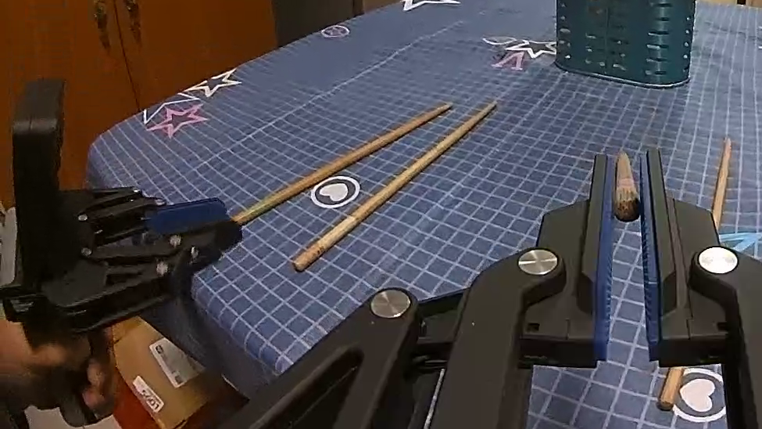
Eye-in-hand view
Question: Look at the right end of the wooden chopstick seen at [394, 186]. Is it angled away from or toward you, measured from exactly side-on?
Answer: Away.

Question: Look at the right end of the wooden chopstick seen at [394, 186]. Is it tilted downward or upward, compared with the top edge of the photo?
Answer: Up.

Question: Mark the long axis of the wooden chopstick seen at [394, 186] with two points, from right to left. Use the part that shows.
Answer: [496, 102] and [294, 269]

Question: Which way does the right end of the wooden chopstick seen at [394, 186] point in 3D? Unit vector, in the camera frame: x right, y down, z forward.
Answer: x=0.65, y=-0.55, z=0.52

